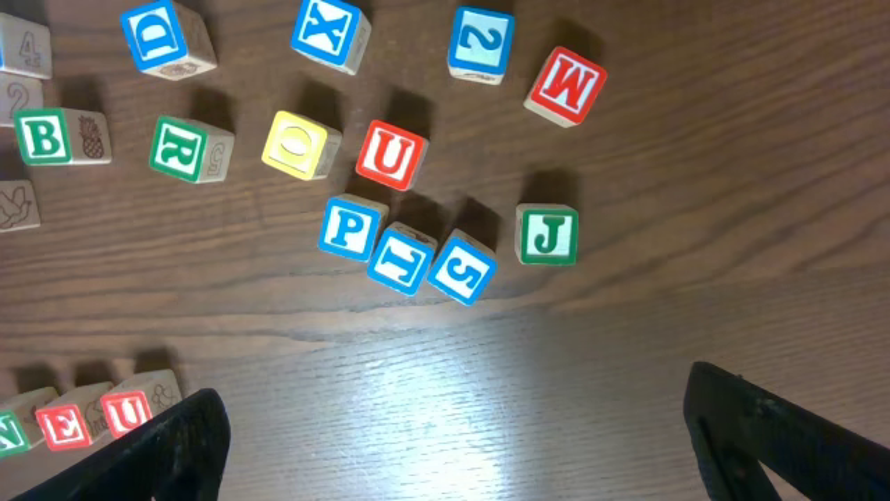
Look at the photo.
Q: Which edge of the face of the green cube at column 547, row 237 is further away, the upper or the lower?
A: Lower
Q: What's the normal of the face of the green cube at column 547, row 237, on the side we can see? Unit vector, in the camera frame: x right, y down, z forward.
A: x=-0.06, y=0.19, z=-0.98
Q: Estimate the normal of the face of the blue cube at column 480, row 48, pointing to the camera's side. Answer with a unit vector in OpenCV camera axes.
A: x=-0.07, y=0.21, z=-0.98
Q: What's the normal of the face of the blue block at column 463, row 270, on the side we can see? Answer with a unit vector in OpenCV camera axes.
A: x=-0.05, y=0.21, z=-0.98
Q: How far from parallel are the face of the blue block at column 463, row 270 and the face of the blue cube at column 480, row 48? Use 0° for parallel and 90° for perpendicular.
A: 1 degree
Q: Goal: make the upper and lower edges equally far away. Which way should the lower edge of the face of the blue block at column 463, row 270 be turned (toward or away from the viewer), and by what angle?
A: Turn it toward the viewer by 15 degrees
